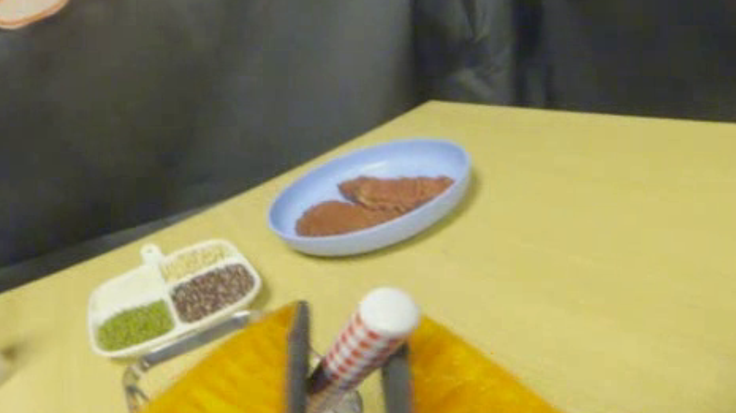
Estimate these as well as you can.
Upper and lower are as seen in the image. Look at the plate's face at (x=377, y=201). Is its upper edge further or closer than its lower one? further
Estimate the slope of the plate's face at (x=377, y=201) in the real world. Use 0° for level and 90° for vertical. 5 deg
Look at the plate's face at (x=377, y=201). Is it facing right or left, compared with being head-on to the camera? left
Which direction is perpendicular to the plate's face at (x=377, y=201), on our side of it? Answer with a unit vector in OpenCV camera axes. (-0.31, -0.83, -0.46)
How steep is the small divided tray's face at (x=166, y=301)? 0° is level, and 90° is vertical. 4 deg
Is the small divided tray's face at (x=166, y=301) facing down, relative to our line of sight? no
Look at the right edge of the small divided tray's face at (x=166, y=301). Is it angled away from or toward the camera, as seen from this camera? toward
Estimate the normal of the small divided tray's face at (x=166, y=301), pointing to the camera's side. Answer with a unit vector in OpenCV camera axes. (-0.32, -0.84, -0.43)
